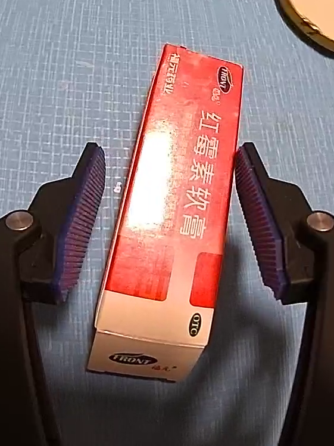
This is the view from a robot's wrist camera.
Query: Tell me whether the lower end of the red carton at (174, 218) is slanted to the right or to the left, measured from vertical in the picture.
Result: Left.
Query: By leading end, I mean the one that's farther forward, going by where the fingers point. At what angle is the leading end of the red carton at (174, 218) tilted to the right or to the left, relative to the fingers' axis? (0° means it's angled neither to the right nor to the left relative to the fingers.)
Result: Right by 11 deg.
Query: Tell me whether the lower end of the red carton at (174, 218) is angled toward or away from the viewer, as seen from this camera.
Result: Toward.
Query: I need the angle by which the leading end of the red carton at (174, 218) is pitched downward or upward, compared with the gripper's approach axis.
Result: Up by 33 deg.
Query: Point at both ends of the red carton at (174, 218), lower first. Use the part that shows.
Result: (143, 381) and (201, 50)
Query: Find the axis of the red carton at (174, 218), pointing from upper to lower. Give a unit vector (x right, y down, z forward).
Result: x=-0.17, y=0.95, z=-0.27
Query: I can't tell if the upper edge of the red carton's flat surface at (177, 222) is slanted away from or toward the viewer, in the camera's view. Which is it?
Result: Away.
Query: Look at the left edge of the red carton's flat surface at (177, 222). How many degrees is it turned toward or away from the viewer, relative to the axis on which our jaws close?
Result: Toward by 9 deg.
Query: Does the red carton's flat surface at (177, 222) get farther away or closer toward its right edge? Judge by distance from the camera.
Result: Farther away.
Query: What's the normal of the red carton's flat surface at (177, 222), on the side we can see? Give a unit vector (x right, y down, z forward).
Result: x=0.16, y=-0.24, z=-0.96
